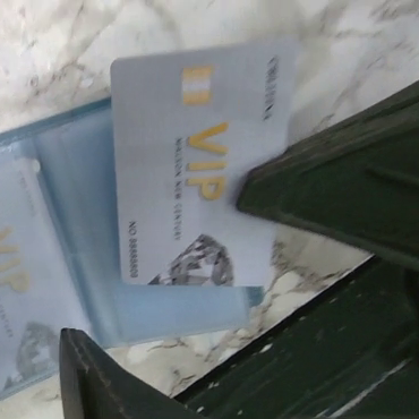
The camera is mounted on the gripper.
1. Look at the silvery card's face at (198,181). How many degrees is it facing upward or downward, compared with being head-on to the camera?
22 degrees downward.
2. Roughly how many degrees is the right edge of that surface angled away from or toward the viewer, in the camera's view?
3 degrees away from the viewer.
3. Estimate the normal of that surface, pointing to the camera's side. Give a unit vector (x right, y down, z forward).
(0.07, 0.42, -0.90)
